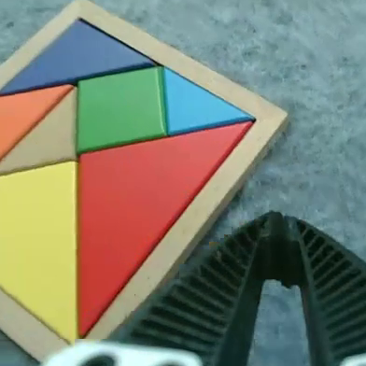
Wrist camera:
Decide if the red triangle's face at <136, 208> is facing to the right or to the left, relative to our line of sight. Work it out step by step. Normal (right, down, forward): [-0.23, -0.31, -0.92]
Result: left
